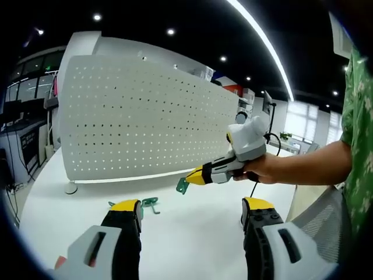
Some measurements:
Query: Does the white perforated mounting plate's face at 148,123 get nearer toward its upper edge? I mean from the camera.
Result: Yep.
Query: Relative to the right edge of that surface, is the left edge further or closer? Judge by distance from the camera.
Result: Closer.
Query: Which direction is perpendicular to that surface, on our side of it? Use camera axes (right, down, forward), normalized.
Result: (0.56, 0.27, -0.78)
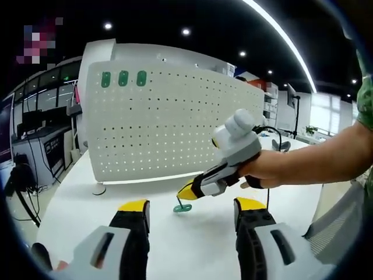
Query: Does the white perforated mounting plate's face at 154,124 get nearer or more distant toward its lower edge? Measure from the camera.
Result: More distant.
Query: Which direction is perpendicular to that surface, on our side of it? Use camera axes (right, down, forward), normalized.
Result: (0.39, 0.26, -0.89)
